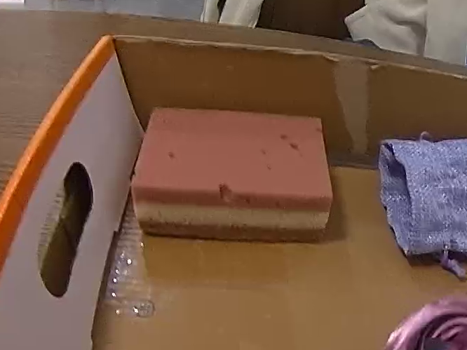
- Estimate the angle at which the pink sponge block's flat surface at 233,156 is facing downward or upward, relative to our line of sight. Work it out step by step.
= Normal (right, down, forward): (0.05, -0.77, -0.64)
Result: up by 52°
